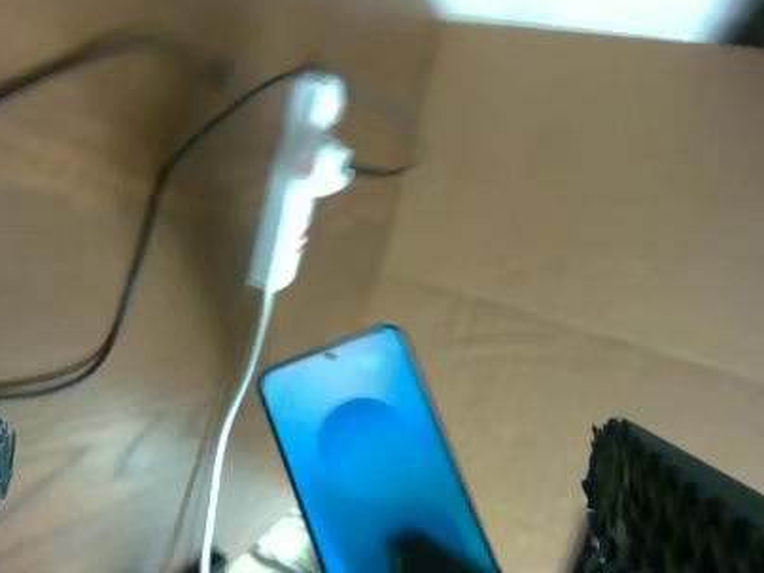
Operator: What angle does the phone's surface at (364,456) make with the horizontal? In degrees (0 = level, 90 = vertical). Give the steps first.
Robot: Normal (right, down, forward): x=0.22, y=-0.14, z=-0.96
Up: x=0.92, y=0.28, z=-0.26
Result: 66°
